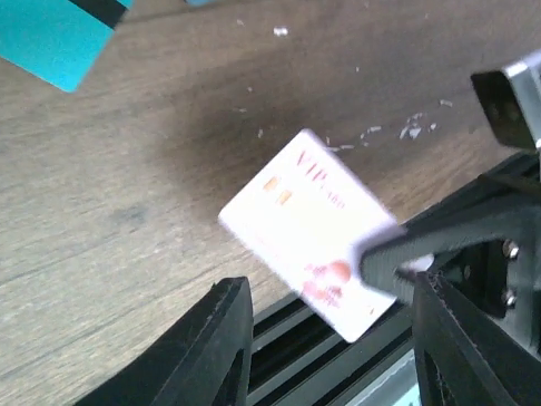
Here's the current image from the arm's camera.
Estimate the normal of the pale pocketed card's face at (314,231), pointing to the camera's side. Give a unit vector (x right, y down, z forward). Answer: (0.15, 0.17, -0.97)
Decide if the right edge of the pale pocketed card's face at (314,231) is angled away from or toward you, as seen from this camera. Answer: Away from me
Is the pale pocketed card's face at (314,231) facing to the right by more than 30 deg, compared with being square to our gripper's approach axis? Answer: Nope
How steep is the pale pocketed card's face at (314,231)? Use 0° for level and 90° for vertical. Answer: 20 deg
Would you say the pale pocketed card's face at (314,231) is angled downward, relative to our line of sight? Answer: Yep
